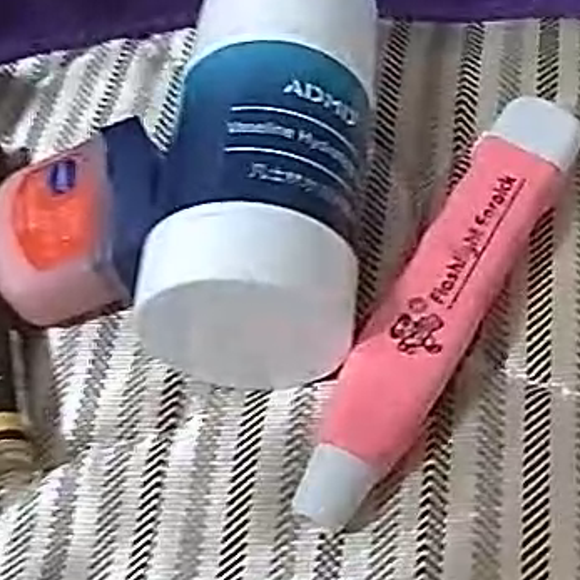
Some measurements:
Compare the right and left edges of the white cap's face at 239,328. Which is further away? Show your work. Normal (right, down, forward): [-0.10, 0.82, -0.57]
Result: The left edge.
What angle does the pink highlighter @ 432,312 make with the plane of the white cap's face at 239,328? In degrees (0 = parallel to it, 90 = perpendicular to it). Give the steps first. Ends: lower 314,525; upper 554,102
Axis, upper to lower (right, down, forward): [-0.50, 0.79, -0.35]
Other normal: [-0.10, 0.82, -0.57]
Result: 63 degrees.
